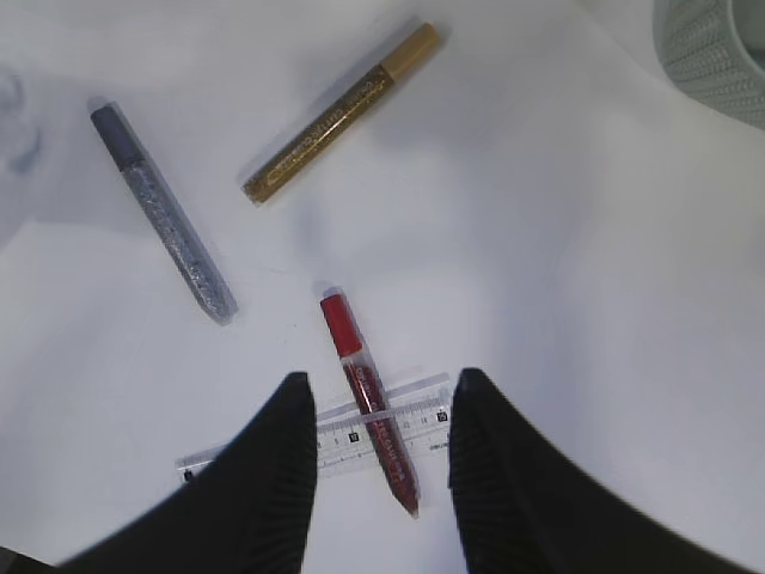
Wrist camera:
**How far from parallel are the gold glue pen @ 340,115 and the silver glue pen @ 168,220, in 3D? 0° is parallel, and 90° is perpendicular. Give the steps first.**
Ends: left 250,198; right 435,28
Axis, right to left (right, down, forward): (-0.75, 0.65, 0.12)
Other ends: upper 98,109; lower 231,320
Other axis, lower to upper: (-0.51, -0.85, -0.12)
Result: 79°

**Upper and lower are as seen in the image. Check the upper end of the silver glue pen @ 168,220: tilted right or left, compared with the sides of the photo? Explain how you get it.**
Ends: upper 98,109; lower 231,320
Result: left

